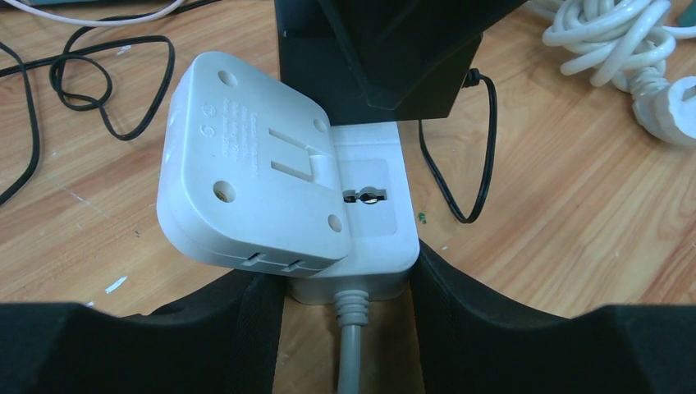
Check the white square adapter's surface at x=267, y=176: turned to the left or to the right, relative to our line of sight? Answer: Right.
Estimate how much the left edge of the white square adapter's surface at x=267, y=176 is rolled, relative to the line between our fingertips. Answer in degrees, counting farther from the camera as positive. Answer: -42
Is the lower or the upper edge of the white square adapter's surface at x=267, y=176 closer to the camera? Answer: Lower.
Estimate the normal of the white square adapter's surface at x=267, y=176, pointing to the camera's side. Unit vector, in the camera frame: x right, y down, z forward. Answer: (0.66, -0.49, -0.57)
